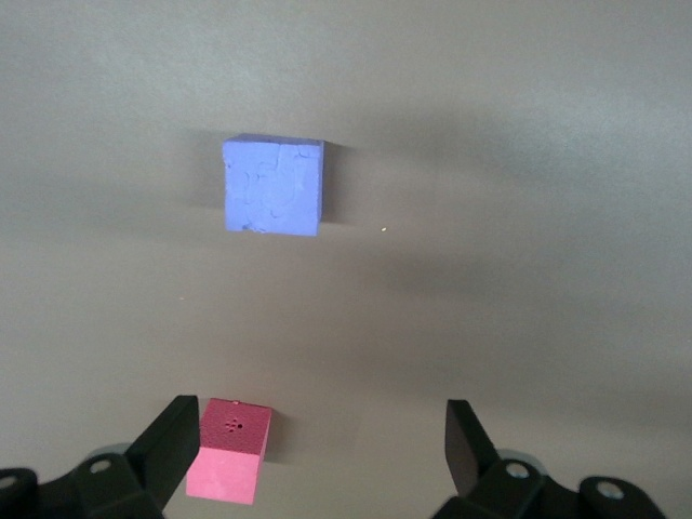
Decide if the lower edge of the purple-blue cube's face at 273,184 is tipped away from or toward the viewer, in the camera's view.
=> away from the viewer
